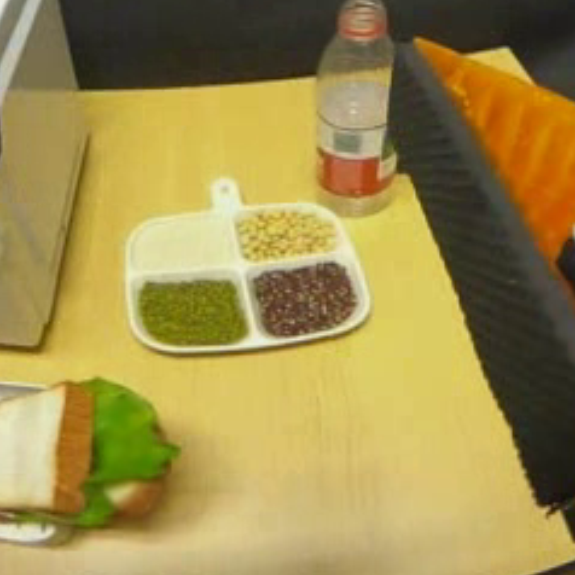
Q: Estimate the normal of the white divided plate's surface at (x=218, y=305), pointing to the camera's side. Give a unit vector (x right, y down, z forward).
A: x=-0.07, y=-0.54, z=-0.84
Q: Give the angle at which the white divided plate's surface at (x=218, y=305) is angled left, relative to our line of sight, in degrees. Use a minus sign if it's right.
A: 8
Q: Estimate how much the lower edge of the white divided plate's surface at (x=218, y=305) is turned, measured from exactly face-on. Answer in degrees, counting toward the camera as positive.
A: 32
